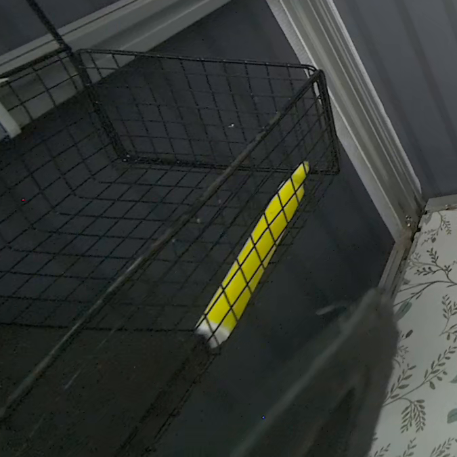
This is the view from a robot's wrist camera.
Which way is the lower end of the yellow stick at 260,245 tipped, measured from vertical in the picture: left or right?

Left

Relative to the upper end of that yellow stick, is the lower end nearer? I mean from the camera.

Yes

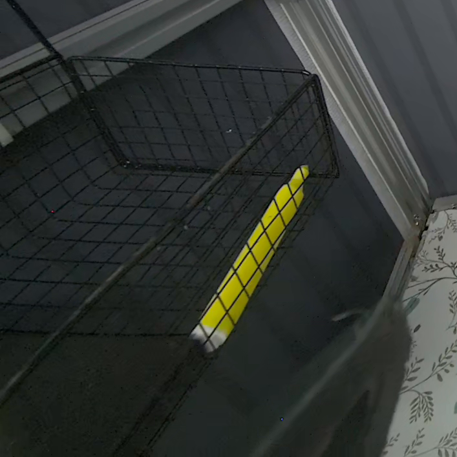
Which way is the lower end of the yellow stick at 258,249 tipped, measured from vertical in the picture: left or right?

Left

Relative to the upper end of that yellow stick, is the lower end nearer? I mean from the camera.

Yes

